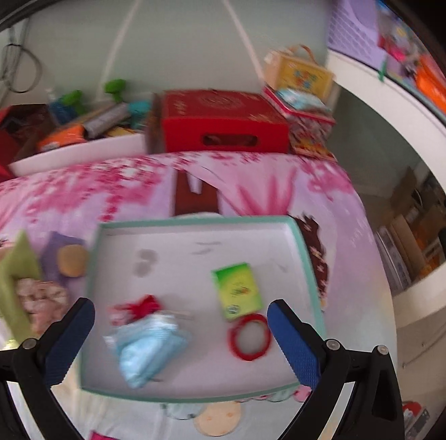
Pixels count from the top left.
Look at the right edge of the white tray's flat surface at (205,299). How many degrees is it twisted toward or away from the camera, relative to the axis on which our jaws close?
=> toward the camera by 4 degrees
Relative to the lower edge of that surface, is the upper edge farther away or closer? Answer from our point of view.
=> farther away
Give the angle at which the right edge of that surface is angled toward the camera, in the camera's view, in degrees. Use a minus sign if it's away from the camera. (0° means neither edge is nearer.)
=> -4
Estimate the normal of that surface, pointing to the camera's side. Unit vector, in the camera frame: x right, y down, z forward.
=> x=0.12, y=-0.60, z=-0.79
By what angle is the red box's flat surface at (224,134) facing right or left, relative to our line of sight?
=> right by 14 degrees
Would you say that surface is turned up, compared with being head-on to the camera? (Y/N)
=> N
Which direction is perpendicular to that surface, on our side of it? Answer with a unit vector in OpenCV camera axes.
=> x=0.21, y=0.56, z=-0.80
